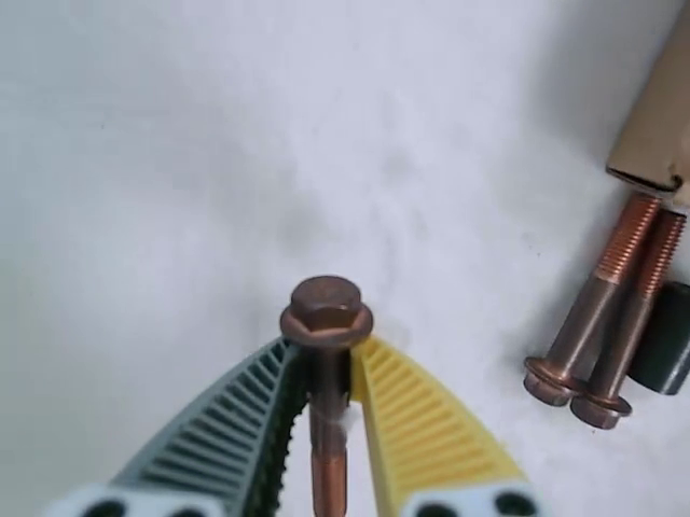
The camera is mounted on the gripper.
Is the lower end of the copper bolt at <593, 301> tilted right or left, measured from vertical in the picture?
Left.
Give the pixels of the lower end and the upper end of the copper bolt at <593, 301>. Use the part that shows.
<539, 400> and <650, 197>
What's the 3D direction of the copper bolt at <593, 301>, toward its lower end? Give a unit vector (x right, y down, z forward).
(-0.39, 0.90, 0.17)
